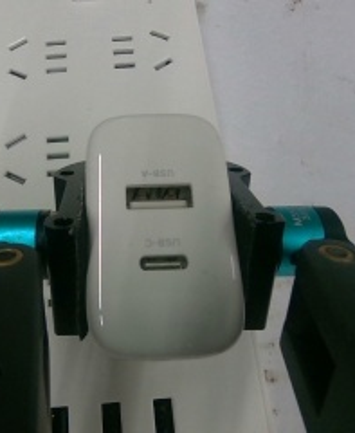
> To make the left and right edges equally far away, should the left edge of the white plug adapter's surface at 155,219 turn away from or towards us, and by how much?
Turn it away from us by 3°
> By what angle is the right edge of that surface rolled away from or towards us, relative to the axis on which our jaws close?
Towards us by 3°
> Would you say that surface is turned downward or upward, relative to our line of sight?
Upward
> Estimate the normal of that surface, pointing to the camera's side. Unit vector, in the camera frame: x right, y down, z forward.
x=0.10, y=-0.32, z=-0.94
